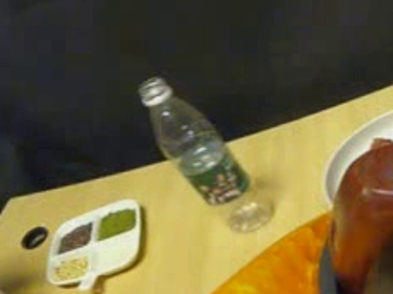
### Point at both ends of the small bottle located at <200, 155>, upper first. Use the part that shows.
<147, 79> and <258, 227>

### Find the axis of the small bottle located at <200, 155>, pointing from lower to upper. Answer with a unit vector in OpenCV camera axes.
(-0.50, -0.79, -0.35)

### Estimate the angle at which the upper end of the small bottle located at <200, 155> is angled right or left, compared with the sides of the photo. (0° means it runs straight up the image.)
Left by 37 degrees.

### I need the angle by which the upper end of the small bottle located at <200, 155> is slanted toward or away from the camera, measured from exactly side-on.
Toward the camera by 22 degrees.

